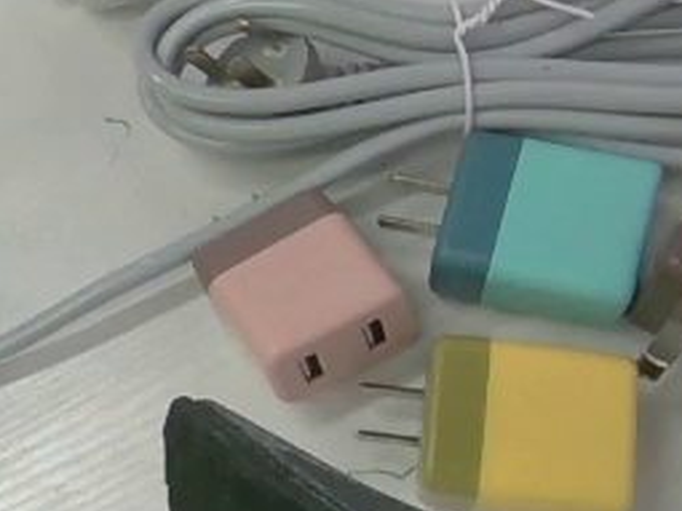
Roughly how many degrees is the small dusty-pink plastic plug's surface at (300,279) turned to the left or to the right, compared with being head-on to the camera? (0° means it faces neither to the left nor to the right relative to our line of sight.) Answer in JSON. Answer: {"direction": "left", "degrees": 7}
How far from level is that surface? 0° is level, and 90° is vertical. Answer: 9°
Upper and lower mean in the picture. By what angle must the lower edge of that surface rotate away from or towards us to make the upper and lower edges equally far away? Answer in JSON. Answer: {"turn": "away", "degrees": 29}
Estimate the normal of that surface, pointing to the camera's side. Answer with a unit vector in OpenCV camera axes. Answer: [-0.09, -0.50, -0.86]
